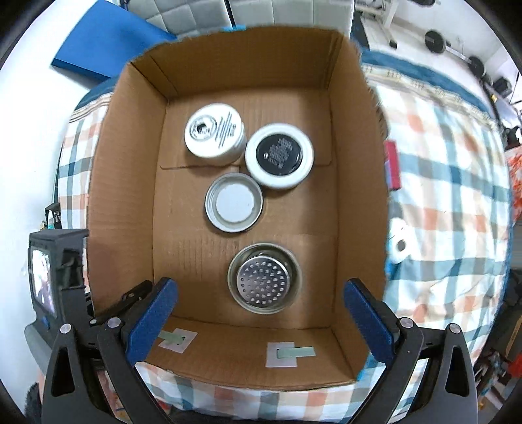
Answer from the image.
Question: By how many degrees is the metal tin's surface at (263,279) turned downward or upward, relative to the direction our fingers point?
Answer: upward by 16 deg

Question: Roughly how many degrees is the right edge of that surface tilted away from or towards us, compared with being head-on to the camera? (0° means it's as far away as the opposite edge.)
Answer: towards us by 7 deg

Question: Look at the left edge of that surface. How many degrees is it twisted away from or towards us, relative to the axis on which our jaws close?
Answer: away from us by 9 deg

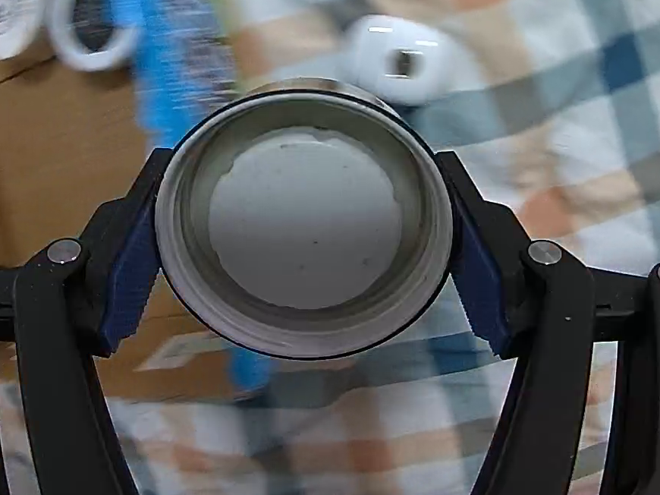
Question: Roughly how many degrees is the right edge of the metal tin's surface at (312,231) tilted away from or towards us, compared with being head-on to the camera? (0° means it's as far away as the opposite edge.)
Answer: towards us by 2 deg

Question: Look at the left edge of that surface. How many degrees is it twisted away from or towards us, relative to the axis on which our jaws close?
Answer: away from us by 4 deg

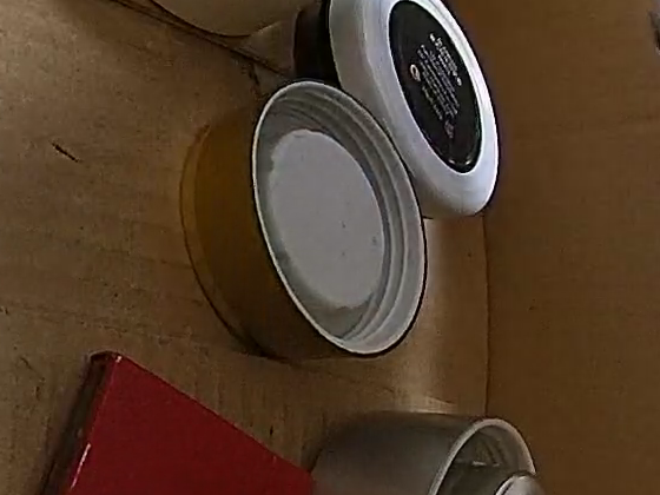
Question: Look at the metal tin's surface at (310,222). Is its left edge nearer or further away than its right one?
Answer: nearer

